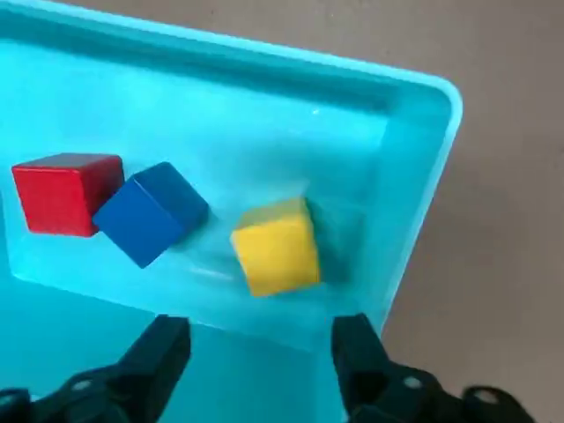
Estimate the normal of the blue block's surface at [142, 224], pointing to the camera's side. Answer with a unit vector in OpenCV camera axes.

(0.00, 0.27, -0.96)

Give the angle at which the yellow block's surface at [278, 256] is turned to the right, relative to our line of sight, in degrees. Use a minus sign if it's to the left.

-9

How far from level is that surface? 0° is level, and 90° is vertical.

1°

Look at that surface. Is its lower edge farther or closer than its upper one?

farther

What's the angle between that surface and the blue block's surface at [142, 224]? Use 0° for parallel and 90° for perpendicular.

9°

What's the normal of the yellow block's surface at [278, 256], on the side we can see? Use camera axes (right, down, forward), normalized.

(-0.13, 0.34, -0.93)

